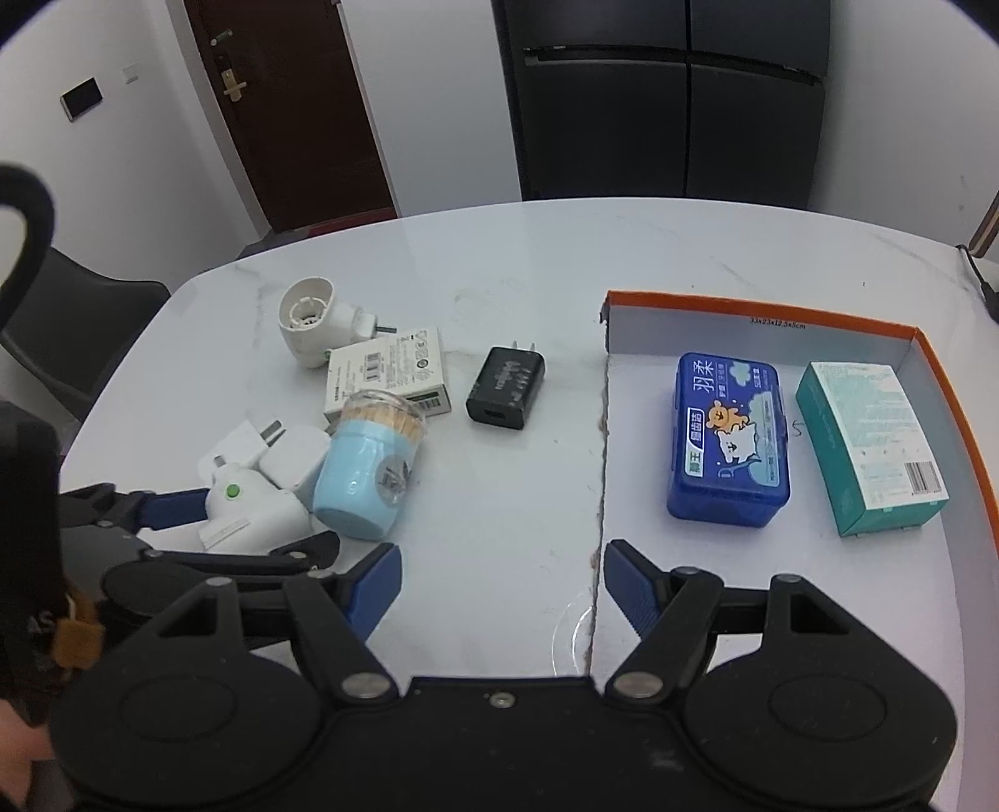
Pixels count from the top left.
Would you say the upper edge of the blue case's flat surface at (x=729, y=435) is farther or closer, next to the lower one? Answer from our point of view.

farther

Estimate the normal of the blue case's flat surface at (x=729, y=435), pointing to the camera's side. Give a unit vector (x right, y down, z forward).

(-0.16, -0.62, -0.76)

